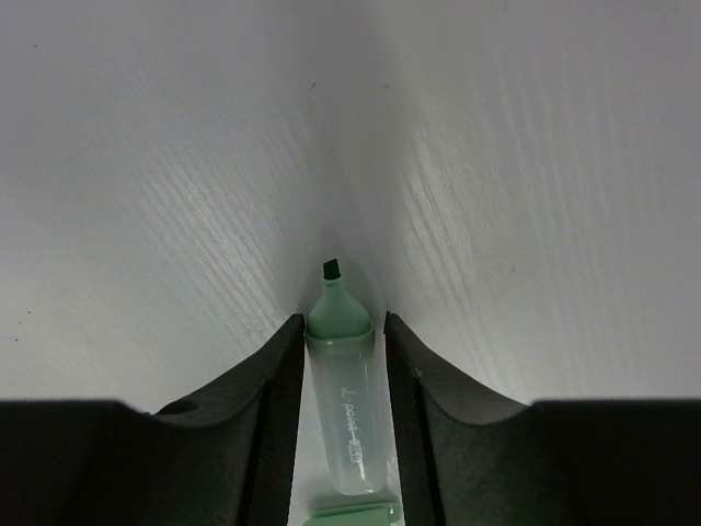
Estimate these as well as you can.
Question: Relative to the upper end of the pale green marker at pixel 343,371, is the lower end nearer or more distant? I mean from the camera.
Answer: more distant

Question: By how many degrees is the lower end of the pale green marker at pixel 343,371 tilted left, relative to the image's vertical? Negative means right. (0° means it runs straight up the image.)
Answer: -7

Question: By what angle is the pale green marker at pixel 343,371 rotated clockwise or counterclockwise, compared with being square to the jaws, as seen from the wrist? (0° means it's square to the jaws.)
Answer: 6 degrees counterclockwise

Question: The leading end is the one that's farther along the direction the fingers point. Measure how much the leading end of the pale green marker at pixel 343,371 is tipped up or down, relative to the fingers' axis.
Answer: 60 degrees up

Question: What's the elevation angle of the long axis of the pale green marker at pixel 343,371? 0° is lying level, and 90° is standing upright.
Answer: 6 degrees

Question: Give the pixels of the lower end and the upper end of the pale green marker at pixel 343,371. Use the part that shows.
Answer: 358,495 and 330,260

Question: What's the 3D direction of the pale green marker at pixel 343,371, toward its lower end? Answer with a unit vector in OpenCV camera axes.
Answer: x=0.10, y=0.94, z=0.34

